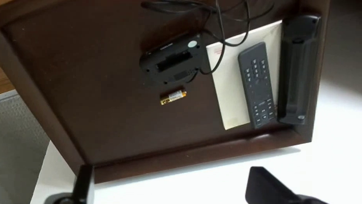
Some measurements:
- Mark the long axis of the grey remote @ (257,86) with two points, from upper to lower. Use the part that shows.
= (251,45) and (264,127)
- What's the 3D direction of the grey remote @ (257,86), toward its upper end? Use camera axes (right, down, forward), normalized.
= x=-0.30, y=-0.74, z=-0.61
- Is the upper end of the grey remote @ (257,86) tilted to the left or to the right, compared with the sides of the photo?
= Left
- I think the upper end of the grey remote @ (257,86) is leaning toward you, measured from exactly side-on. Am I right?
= Yes
